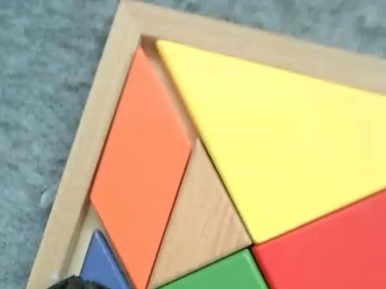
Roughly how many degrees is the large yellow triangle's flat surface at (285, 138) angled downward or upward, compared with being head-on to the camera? up by 11°
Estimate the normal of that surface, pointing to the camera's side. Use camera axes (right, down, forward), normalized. (-0.03, -0.19, -0.98)
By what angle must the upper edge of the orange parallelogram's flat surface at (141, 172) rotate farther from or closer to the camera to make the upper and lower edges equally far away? turn it closer to the camera by 7°
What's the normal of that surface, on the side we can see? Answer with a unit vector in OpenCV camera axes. (-0.03, -0.18, -0.98)
